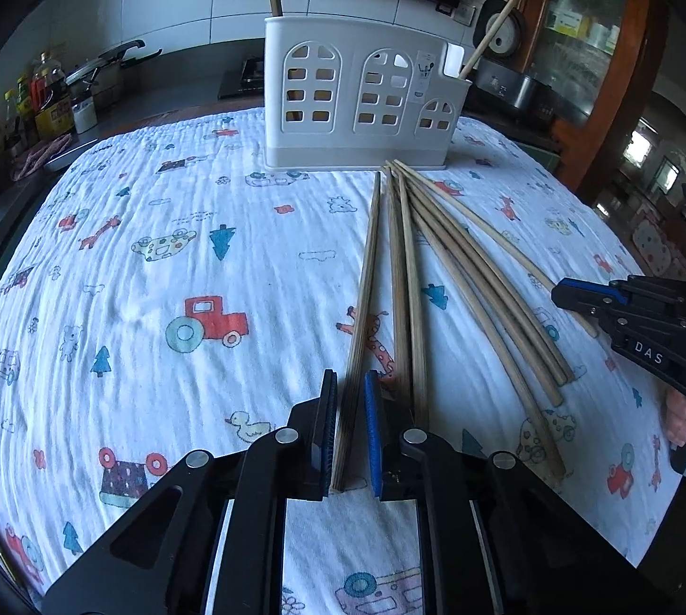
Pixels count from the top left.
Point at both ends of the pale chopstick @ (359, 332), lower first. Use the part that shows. (336, 491) and (379, 172)
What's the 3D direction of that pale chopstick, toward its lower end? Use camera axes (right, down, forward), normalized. [-0.15, 0.81, -0.57]
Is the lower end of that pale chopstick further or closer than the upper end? closer
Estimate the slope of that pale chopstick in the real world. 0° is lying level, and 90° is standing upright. 2 degrees
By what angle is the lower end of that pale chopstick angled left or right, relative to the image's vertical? left by 8 degrees
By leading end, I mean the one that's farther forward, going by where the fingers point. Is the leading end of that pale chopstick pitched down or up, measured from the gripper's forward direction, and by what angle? up by 39 degrees
